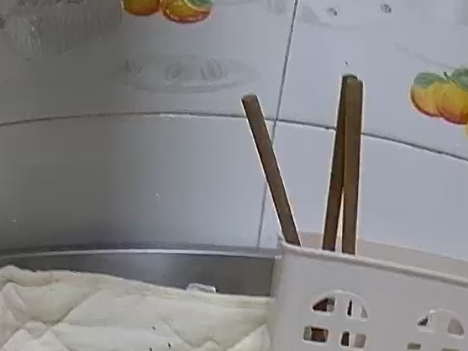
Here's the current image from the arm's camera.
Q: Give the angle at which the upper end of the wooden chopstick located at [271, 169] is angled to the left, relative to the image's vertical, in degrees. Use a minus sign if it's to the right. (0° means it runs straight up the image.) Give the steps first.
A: Ends: upper [248, 94]; lower [293, 246]
Result: 16
